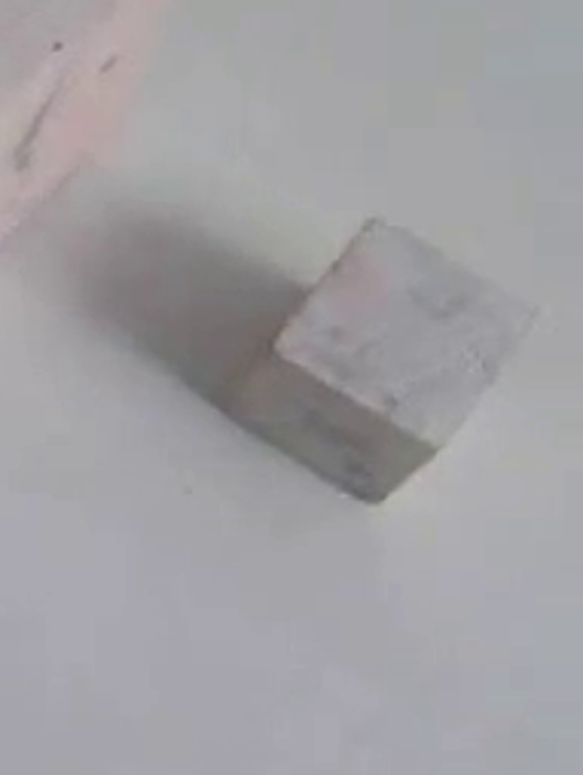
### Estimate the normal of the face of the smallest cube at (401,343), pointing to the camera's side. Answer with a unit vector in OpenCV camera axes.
(0.24, -0.38, -0.90)

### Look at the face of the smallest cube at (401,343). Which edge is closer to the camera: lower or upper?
The lower edge

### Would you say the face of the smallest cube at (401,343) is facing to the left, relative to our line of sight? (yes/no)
No

